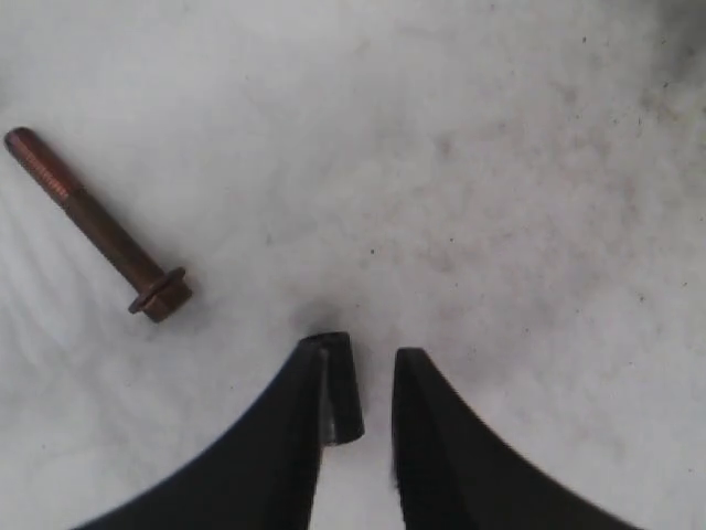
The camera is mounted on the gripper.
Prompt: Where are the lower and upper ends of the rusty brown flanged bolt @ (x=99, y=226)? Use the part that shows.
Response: (x=175, y=310) and (x=12, y=130)

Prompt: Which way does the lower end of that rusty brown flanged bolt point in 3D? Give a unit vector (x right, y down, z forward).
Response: x=0.67, y=0.74, z=0.02

